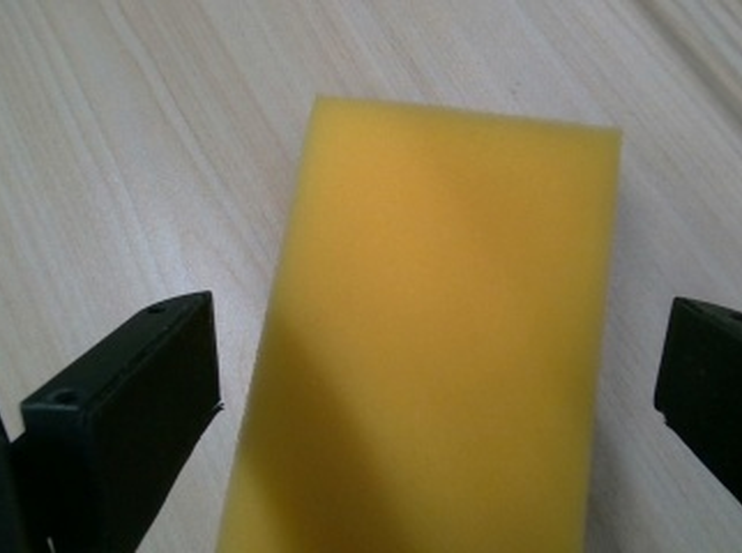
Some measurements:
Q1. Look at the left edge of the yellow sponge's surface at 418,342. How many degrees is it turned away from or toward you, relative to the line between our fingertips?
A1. 6° away

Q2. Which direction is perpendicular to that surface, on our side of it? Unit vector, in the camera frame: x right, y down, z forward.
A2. [-0.12, -0.19, -0.97]

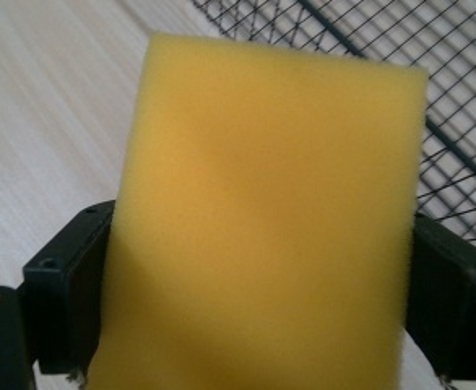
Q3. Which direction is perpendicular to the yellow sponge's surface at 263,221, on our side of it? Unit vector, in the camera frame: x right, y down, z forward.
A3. [0.04, -0.07, -1.00]

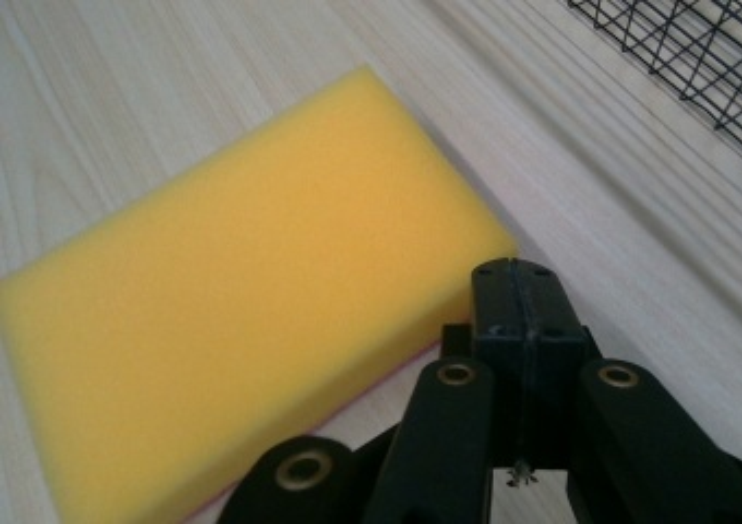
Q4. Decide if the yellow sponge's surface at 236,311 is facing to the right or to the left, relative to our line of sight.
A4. Left

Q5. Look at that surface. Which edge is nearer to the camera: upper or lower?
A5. Lower

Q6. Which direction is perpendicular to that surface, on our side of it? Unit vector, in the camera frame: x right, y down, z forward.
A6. [-0.26, -0.35, -0.90]

